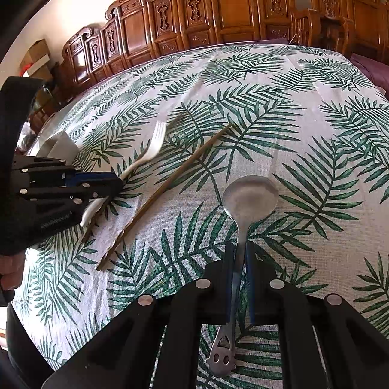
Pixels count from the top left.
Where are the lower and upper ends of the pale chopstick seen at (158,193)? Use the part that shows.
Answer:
(96,270) and (231,124)
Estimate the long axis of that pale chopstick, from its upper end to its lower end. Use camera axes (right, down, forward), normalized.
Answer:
(-0.67, 0.72, -0.19)
